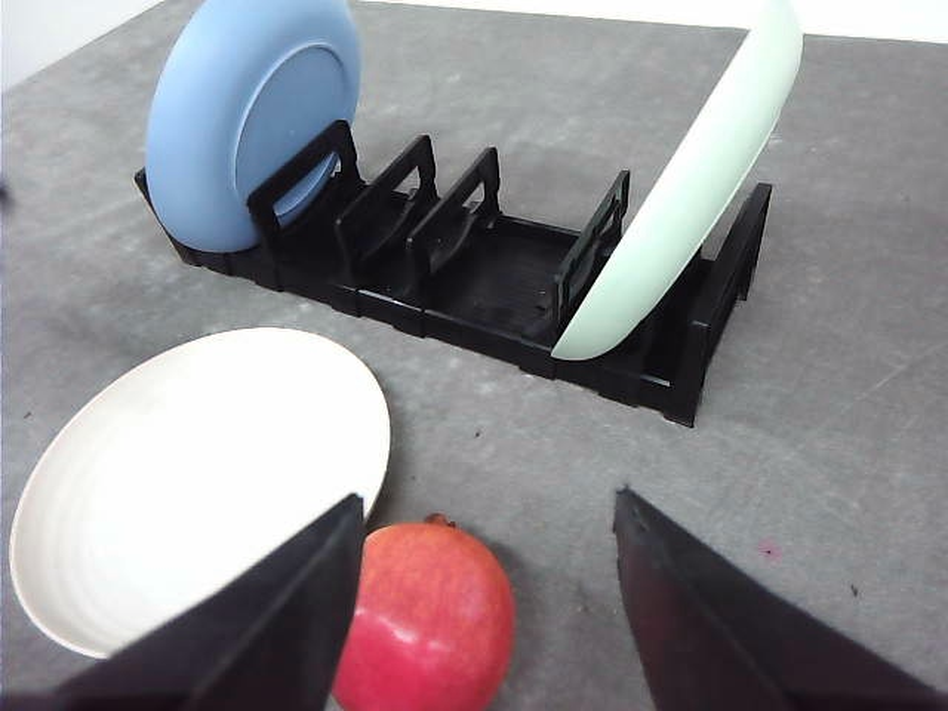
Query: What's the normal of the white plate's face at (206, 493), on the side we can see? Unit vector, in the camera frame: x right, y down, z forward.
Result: [-0.15, -0.65, -0.74]
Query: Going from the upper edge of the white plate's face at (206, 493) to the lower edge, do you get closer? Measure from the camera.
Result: Yes.
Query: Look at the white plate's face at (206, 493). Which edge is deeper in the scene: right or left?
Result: The left edge.
